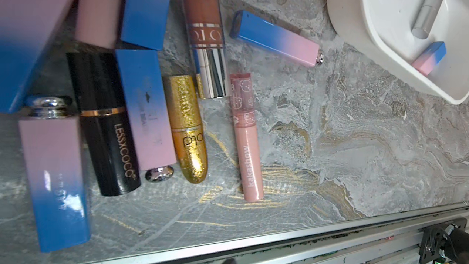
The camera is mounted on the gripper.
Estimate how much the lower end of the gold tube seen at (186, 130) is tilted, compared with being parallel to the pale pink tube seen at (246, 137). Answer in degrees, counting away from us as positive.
-2
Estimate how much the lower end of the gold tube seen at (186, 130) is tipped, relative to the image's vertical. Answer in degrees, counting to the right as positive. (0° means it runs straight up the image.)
11
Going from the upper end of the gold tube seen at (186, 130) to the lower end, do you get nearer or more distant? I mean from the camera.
more distant
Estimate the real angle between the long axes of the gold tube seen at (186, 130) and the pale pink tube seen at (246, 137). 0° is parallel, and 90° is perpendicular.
2 deg
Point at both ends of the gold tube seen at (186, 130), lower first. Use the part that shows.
(197, 183) and (176, 75)
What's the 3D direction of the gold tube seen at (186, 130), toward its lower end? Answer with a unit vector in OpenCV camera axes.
x=0.15, y=0.96, z=0.22
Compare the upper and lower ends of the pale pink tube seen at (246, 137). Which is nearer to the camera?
upper
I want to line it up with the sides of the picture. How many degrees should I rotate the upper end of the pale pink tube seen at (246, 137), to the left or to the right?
turn it right by 7 deg
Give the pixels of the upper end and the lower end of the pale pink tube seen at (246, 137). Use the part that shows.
(238, 73) and (253, 201)
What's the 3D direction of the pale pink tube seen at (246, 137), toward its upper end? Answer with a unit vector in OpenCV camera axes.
x=-0.13, y=-0.96, z=-0.26
